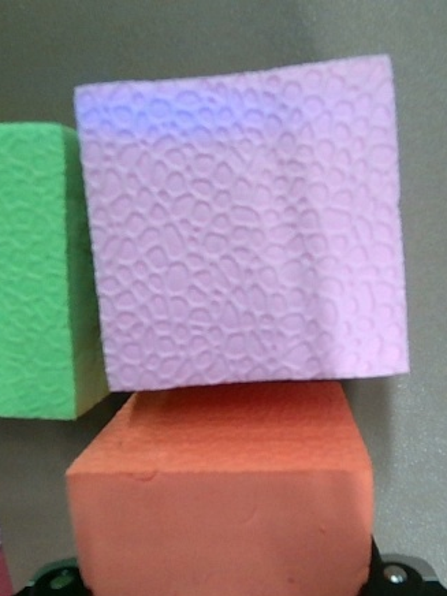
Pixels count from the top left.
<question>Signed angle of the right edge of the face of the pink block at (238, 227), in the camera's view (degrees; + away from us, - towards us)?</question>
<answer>-5</answer>
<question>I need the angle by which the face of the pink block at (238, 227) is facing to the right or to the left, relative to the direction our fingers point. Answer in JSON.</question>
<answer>{"direction": "left", "degrees": 2}</answer>
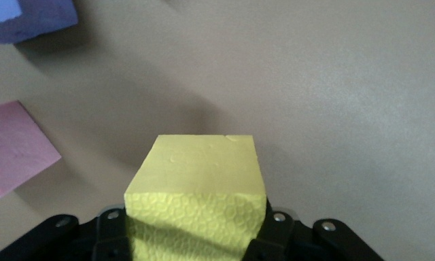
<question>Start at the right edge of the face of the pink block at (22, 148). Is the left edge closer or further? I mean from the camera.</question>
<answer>Closer</answer>
